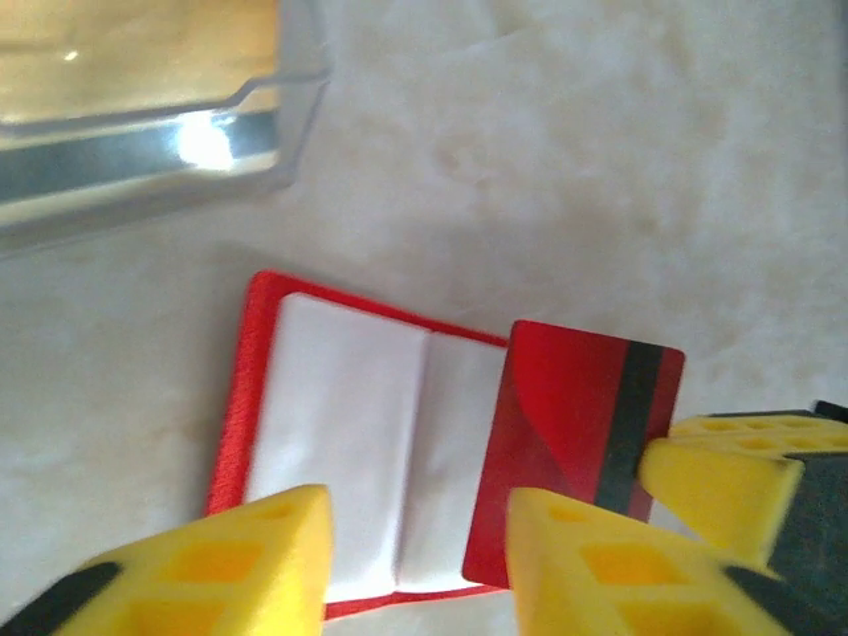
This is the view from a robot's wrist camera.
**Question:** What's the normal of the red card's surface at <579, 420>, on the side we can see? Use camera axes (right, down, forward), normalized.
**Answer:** [-0.08, 0.02, -1.00]

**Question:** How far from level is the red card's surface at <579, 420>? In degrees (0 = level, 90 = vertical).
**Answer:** 41°

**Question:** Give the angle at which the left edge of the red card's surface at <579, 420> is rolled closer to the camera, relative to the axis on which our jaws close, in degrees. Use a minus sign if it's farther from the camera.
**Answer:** -5

